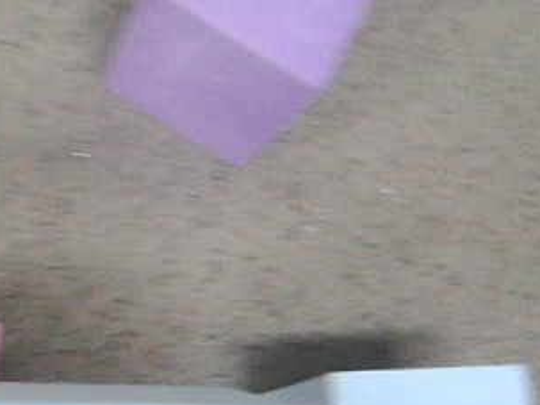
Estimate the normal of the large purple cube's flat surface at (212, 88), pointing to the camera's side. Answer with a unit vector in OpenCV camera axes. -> [-0.37, 0.79, -0.49]
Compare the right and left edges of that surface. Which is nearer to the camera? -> The right edge
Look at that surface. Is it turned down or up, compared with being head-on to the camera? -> Down
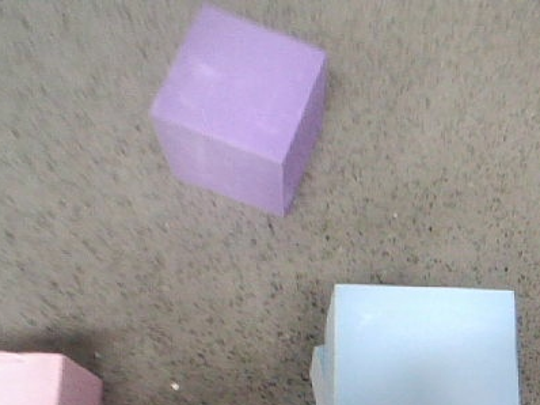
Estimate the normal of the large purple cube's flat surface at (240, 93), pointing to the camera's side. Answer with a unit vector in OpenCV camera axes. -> [-0.01, -0.41, -0.91]
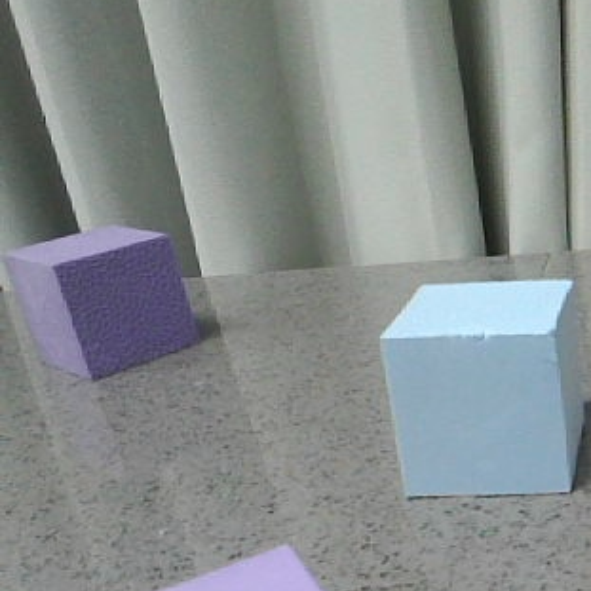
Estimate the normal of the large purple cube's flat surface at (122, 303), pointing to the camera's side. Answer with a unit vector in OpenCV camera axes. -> [0.57, 0.10, -0.81]
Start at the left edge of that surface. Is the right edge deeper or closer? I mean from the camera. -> Deeper
